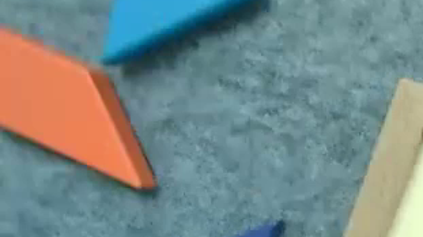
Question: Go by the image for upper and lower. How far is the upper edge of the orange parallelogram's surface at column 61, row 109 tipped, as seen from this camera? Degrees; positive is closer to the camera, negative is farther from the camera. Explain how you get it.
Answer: Normal (right, down, forward): x=-0.45, y=0.05, z=-0.89
Result: 4

